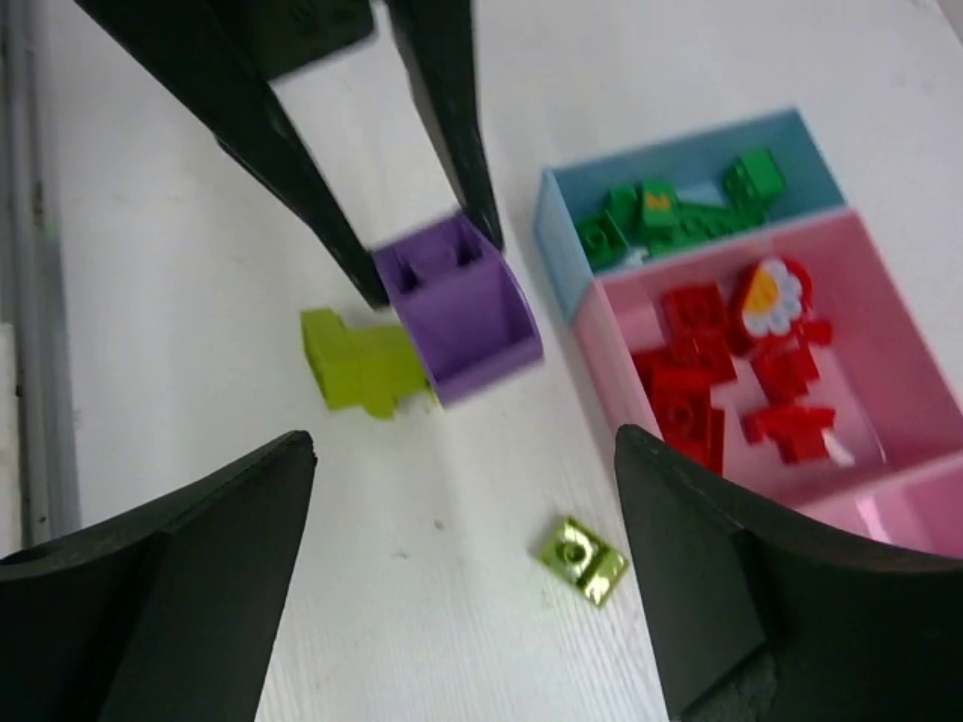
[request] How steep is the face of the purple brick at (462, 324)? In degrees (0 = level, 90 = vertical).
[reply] 35 degrees.
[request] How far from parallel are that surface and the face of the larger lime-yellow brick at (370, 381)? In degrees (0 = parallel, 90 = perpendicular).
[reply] 20 degrees.
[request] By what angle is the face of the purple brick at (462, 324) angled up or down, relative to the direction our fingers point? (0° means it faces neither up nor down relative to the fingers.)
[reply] Up by 34 degrees.
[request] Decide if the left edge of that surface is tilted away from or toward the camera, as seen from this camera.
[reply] Toward.
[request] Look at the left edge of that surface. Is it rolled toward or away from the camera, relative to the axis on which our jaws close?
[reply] Toward.
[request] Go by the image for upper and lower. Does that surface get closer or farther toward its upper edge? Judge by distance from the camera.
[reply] Closer.
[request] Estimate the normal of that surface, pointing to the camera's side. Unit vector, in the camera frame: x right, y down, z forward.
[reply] x=0.30, y=0.25, z=-0.92
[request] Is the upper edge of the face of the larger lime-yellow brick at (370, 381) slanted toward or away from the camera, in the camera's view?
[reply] Toward.
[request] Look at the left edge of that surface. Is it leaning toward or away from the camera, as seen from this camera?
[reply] Toward.
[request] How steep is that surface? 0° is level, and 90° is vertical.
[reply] 55 degrees.
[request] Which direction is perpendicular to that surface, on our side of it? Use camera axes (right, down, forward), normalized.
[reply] x=0.41, y=0.52, z=-0.75
